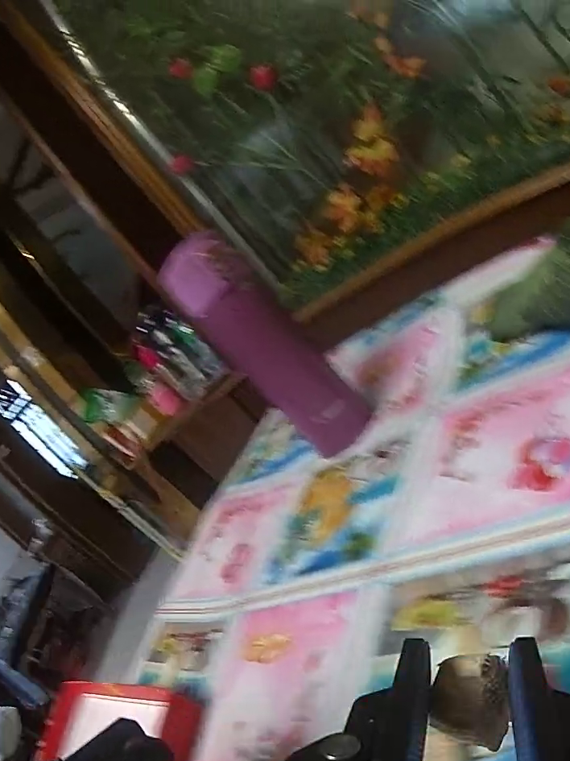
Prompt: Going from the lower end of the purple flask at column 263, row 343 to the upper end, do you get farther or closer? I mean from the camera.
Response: closer

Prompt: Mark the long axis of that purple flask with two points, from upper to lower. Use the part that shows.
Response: column 178, row 244 and column 352, row 443

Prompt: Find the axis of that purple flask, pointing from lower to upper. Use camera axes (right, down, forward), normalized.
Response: [-0.65, -0.72, -0.23]

